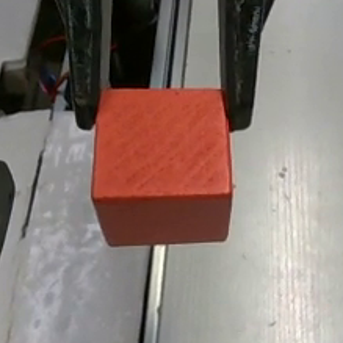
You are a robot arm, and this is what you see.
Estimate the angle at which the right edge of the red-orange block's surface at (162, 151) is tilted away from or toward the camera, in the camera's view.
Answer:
Toward by 2 deg
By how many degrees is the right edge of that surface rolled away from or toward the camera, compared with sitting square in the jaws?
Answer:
Away by 3 deg
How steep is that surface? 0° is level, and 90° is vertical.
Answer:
3 deg
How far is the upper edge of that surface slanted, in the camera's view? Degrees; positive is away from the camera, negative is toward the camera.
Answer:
27
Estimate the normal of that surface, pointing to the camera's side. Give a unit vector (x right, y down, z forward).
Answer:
(-0.01, -0.43, -0.90)
